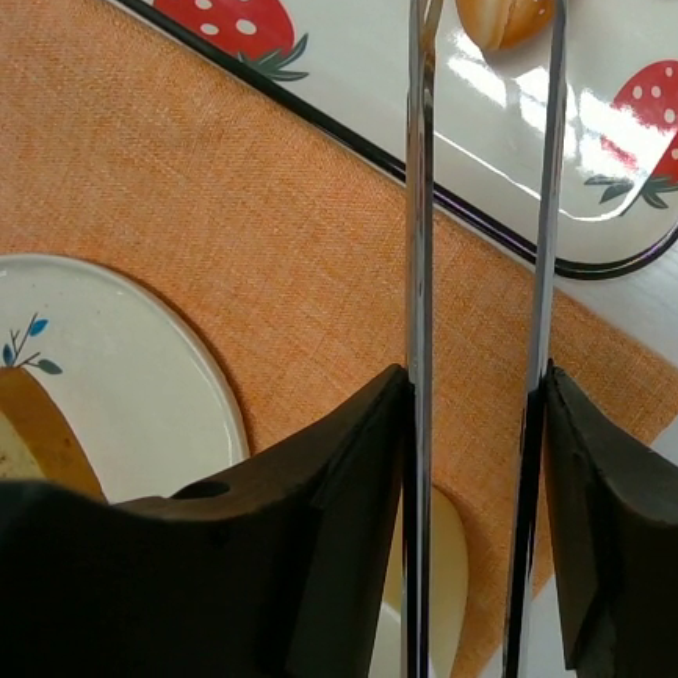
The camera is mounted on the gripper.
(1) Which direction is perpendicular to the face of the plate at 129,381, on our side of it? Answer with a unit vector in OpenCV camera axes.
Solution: (-0.38, 0.22, -0.90)
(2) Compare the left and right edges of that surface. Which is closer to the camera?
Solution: right
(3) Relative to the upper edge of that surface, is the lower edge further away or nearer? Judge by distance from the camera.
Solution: further away
